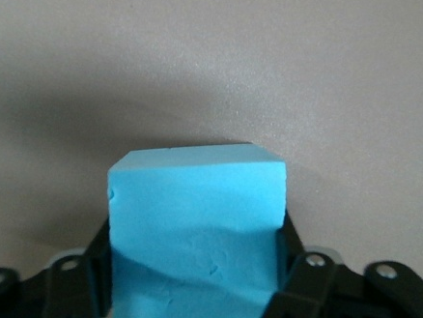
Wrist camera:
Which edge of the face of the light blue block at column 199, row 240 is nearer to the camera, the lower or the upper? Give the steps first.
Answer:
Normal (right, down, forward): [0.07, 0.16, -0.98]
Result: Upper.
